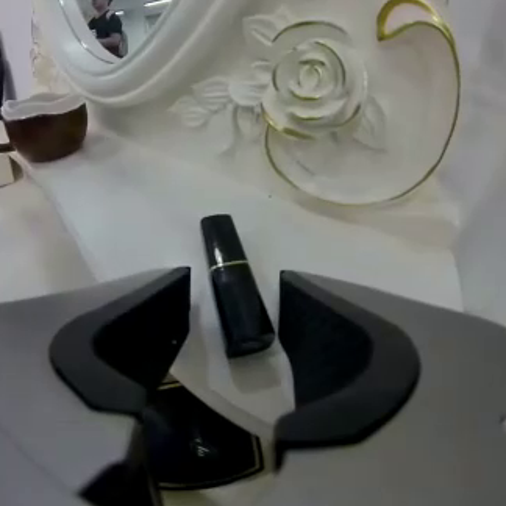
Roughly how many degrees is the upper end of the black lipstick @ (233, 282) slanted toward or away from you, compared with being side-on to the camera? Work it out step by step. Ends: upper (215, 214); lower (253, 354)
Axis, lower to upper (right, down, forward): (-0.29, -0.77, 0.57)
Result: 32 degrees away
